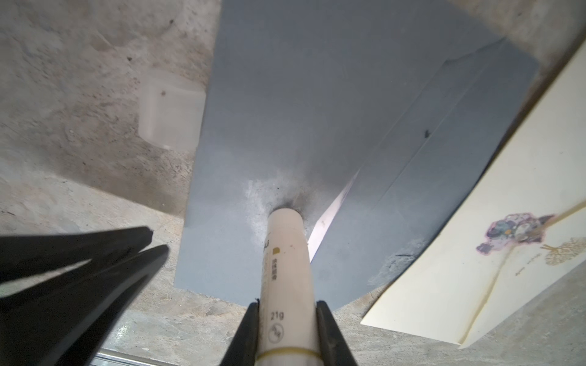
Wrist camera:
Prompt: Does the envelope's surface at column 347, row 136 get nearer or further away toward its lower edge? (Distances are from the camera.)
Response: further away

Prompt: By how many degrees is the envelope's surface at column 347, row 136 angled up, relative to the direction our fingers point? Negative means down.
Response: -5

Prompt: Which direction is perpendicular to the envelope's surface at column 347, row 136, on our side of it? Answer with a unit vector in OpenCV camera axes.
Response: x=-0.01, y=0.47, z=-0.88

